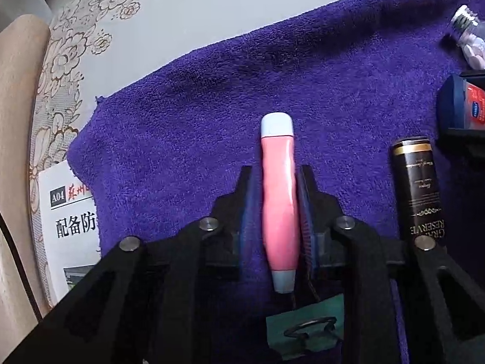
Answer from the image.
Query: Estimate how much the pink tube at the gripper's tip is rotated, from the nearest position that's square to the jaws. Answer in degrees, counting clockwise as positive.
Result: -2
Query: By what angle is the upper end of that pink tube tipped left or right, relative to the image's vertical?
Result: 2 degrees left
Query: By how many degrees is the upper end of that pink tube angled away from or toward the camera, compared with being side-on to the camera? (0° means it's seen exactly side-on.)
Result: 8 degrees away from the camera
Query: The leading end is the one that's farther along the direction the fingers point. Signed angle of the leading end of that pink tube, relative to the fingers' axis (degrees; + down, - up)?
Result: -47
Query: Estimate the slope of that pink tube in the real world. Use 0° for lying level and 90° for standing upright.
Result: 1 degree
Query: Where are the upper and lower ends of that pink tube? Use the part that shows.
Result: x=276, y=112 and x=283, y=293
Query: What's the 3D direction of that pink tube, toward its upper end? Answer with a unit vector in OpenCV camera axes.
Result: [0.01, -0.98, 0.21]
